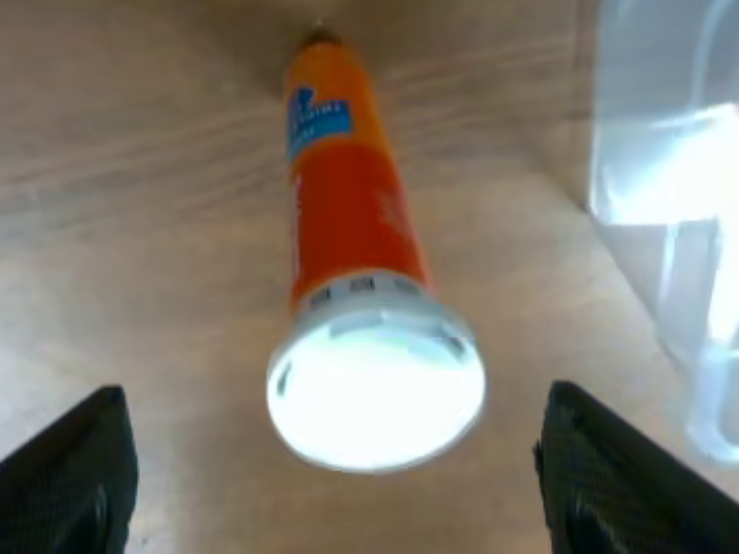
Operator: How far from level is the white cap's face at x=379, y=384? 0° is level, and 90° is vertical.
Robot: 7°.
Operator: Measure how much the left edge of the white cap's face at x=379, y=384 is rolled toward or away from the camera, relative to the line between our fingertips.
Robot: 2° toward the camera.
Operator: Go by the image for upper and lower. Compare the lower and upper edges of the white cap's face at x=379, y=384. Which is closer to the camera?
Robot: The upper edge.
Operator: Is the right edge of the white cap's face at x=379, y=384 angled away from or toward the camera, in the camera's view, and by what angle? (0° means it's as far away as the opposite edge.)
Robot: 6° away from the camera.
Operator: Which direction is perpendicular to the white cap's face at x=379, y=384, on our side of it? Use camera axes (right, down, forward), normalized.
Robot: [0.07, 0.49, -0.87]
